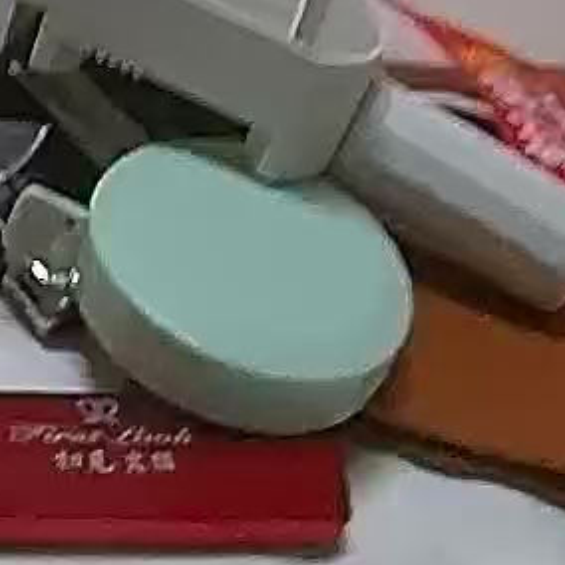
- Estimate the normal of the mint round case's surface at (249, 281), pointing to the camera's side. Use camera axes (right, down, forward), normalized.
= x=0.34, y=-0.67, z=-0.66
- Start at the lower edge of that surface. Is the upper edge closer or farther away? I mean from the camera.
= Farther away.
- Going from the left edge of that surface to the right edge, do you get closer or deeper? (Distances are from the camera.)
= Deeper.
